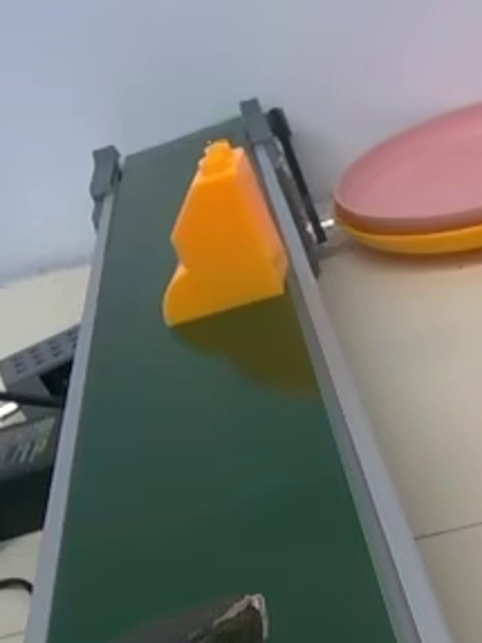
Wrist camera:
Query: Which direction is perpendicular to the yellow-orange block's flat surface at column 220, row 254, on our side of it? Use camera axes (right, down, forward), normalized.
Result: [-0.23, 0.38, -0.90]
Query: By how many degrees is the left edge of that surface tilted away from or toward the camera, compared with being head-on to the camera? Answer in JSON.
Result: {"direction": "away", "degrees": 15}
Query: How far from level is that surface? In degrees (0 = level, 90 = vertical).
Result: 85°
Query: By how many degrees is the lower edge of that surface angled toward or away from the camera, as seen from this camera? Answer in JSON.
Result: {"direction": "away", "degrees": 19}
